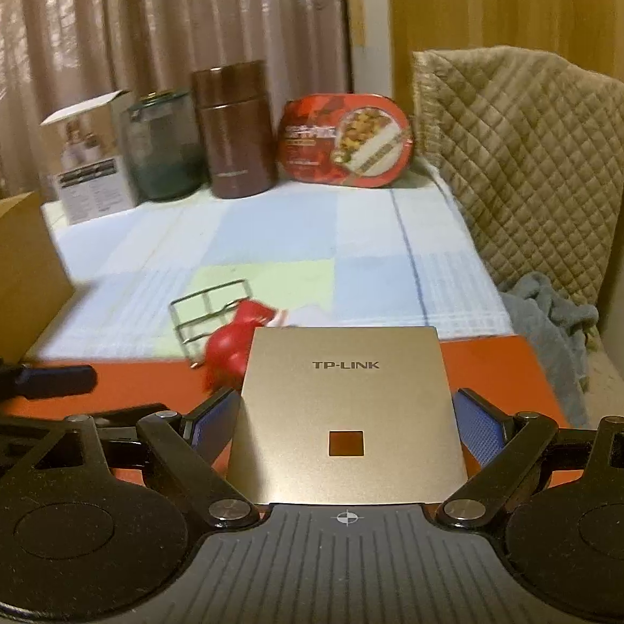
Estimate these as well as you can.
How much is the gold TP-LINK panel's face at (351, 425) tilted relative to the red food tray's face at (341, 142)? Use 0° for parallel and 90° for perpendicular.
72 degrees
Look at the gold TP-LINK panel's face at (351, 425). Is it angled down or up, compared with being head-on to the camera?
up
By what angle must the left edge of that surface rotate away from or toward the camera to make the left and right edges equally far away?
0 degrees
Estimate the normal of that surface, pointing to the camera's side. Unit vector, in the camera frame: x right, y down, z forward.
[-0.07, -0.73, -0.68]
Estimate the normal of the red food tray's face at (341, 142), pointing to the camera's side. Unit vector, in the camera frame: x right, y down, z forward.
[-0.48, 0.36, -0.80]
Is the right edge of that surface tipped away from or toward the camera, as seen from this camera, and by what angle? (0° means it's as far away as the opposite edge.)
toward the camera by 25 degrees
